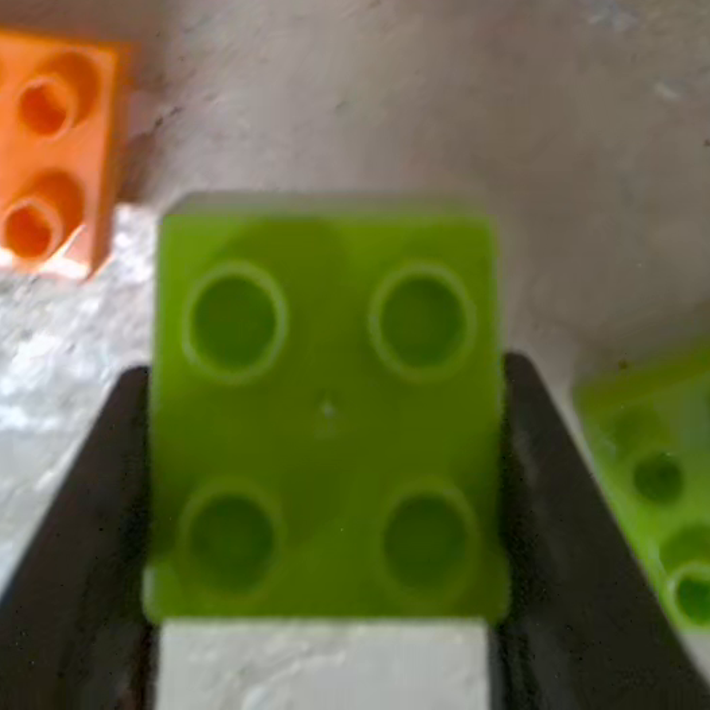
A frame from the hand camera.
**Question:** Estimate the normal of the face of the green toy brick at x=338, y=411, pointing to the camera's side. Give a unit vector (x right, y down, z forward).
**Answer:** x=0.05, y=0.29, z=-0.96

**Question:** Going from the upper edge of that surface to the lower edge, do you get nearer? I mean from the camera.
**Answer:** no

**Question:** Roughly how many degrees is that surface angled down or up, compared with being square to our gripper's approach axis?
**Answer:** 35 degrees up

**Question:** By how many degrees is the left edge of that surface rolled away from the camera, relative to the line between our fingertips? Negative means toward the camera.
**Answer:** -1

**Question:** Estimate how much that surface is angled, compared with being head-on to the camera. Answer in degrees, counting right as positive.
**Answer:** 2

